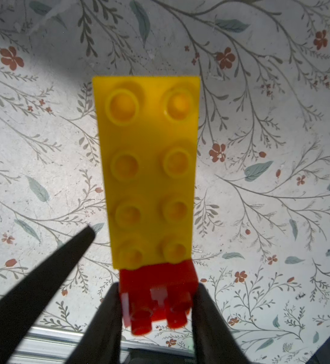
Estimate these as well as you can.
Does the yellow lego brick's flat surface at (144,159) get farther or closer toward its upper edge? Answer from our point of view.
Closer.
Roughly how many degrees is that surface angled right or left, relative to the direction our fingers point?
17 deg right.
